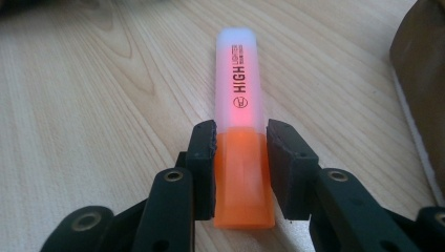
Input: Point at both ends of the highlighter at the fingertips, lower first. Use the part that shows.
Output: <244, 228> and <234, 28>
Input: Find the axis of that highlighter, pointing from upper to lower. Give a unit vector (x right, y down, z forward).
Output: (0.00, 0.87, -0.49)
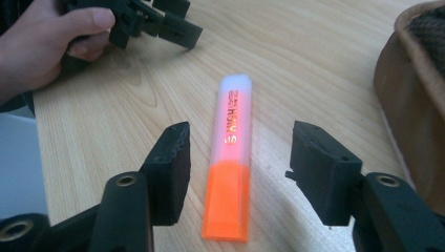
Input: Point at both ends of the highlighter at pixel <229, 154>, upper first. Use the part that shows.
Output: <234, 74> and <225, 240>
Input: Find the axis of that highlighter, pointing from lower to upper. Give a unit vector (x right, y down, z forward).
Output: (0.07, -0.81, 0.58)
